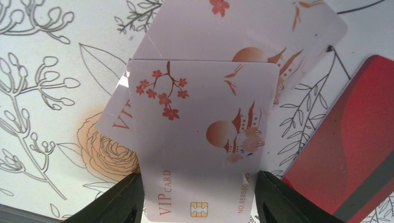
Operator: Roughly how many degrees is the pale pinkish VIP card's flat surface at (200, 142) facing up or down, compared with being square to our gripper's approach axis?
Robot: 0 degrees.
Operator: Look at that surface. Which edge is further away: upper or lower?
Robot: The lower edge.
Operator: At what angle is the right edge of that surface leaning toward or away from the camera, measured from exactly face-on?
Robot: 1 degree away from the camera.
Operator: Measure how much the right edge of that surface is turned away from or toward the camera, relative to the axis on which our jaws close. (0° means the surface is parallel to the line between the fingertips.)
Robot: 1 degree away from the camera.
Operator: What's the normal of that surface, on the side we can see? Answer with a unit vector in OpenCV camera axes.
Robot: [-0.01, 0.43, -0.90]
